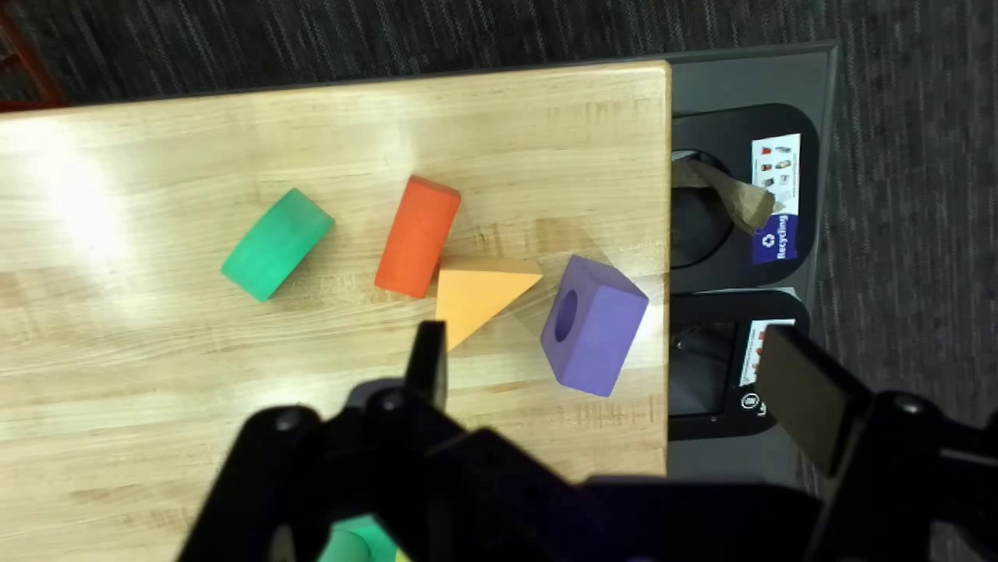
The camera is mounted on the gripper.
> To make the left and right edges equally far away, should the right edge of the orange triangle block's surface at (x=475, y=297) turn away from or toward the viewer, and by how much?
turn it 7 deg toward the viewer
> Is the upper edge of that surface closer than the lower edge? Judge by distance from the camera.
yes
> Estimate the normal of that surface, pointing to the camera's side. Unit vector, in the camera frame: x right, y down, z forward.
(0.16, 0.34, -0.93)
